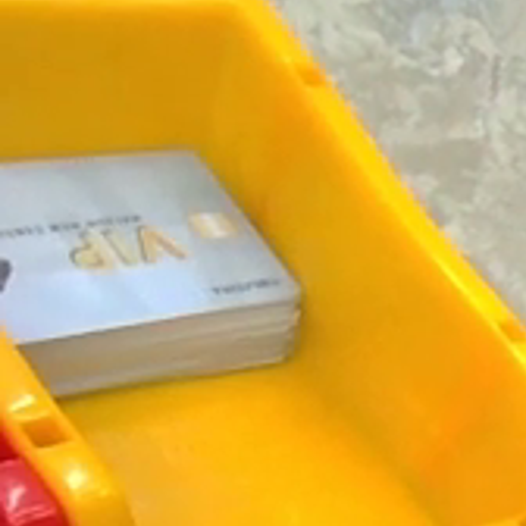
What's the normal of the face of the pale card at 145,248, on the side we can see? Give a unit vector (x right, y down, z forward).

(0.22, -0.66, -0.72)

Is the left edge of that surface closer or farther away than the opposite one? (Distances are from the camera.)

Closer.

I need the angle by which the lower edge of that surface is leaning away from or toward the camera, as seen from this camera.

42° toward.

